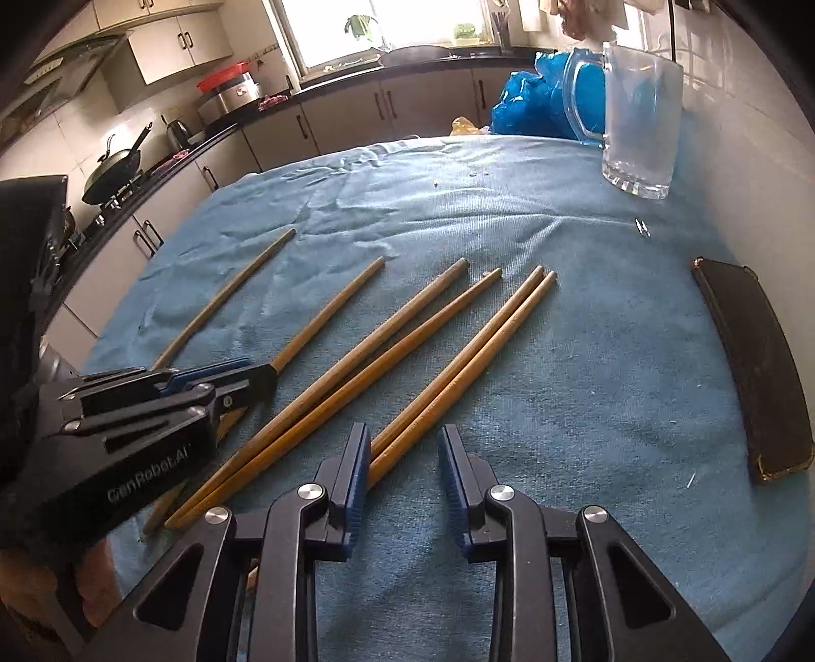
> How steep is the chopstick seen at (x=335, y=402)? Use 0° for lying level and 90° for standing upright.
0 degrees
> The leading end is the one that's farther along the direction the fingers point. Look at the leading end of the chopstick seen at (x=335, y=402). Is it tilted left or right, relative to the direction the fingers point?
right
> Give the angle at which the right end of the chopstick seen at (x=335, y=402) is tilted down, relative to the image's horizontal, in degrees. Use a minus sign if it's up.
-39
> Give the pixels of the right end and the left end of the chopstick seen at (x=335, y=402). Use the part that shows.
(x=501, y=270) and (x=173, y=533)
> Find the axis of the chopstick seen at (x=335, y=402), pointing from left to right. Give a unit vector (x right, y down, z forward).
x=0.75, y=-0.59, z=0.29
